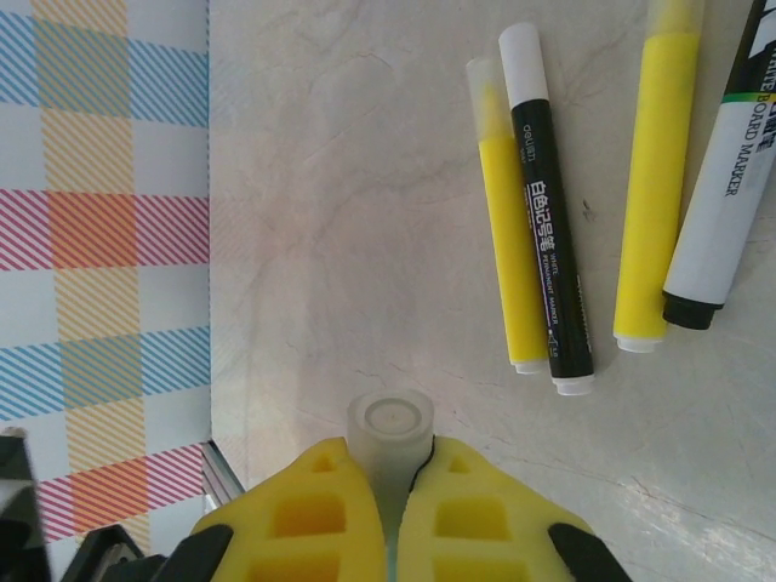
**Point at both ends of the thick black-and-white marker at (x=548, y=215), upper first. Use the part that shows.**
(x=516, y=24) and (x=576, y=394)

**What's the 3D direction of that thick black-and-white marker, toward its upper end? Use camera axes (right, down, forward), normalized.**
(-0.12, -0.99, 0.11)

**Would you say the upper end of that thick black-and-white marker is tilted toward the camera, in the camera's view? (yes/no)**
No

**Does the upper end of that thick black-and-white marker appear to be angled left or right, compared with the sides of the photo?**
Left

